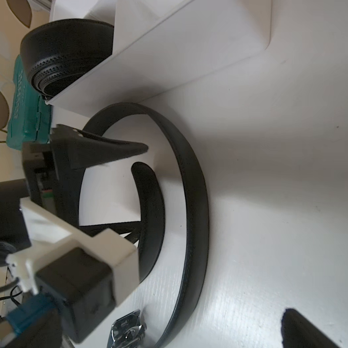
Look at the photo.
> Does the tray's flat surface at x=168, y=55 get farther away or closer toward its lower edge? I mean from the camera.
farther away
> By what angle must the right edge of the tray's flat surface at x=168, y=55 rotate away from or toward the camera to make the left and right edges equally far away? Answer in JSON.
{"turn": "away", "degrees": 4}
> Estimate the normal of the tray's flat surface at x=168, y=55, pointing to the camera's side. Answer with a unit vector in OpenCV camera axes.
(-0.04, 0.99, -0.14)
